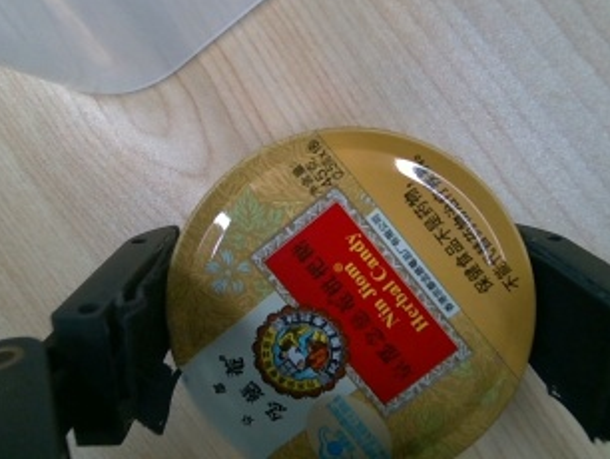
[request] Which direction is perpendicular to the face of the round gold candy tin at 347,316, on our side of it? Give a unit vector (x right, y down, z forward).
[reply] [-0.02, 0.09, -1.00]
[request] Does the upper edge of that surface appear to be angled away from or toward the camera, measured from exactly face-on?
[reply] Toward the camera.
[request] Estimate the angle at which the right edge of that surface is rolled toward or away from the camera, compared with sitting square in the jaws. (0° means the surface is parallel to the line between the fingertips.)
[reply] 2 degrees toward the camera.
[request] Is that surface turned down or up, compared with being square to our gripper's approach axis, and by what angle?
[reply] 13 degrees up.
